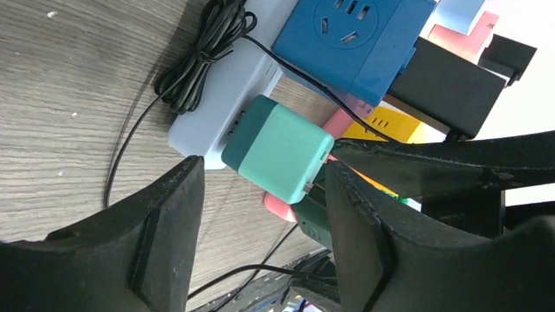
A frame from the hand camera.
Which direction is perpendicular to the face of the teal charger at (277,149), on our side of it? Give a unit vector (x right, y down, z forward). x=-0.20, y=-0.06, z=-0.98
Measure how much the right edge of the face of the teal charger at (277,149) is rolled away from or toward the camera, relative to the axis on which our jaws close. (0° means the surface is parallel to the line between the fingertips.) Toward the camera by 13°
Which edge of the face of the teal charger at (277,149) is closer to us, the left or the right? The right edge
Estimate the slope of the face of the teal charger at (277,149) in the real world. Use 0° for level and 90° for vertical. 77°
